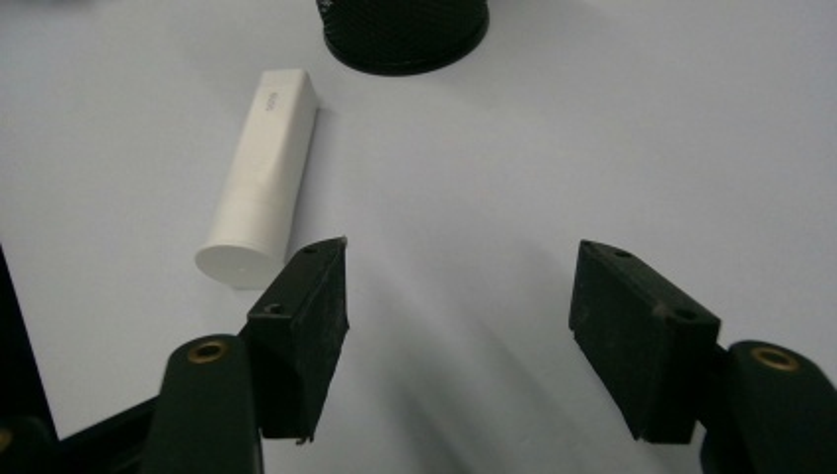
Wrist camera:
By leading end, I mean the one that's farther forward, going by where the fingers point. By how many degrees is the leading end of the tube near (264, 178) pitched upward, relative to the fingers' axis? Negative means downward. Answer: 40
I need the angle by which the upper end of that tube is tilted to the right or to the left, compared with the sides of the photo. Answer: 16° right
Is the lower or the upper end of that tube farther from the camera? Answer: Upper
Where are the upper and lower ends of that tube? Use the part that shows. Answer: (297, 67) and (231, 288)
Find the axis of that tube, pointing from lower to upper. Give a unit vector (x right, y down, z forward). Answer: [0.04, -0.85, 0.53]
